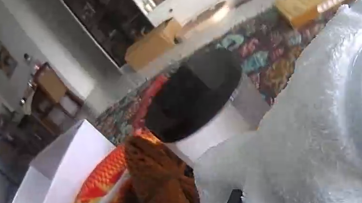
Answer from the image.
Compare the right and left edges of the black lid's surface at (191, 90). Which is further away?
Left

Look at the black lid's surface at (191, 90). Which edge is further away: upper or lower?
Upper

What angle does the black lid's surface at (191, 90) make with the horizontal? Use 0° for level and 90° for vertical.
3°

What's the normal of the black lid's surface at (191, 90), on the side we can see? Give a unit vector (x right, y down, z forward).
x=-0.65, y=-0.64, z=-0.42

